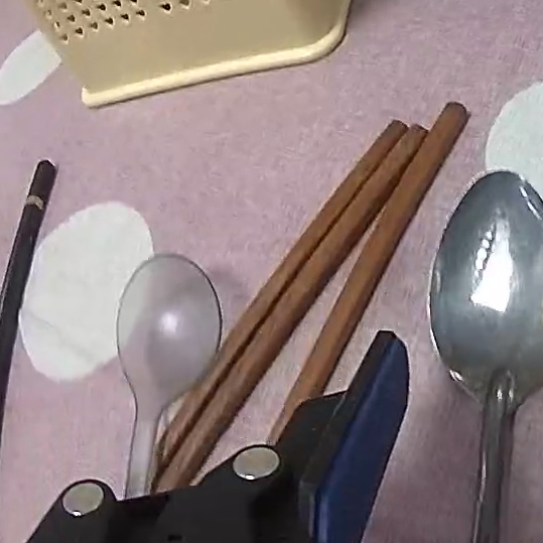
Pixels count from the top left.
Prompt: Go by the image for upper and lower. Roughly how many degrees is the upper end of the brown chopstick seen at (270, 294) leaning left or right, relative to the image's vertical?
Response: Right by 36°

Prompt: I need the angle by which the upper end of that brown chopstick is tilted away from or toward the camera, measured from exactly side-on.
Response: Away by 8°

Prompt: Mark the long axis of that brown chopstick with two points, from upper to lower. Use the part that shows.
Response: (401, 121) and (151, 472)

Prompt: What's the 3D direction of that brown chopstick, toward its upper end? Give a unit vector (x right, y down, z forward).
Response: (0.60, -0.79, 0.15)

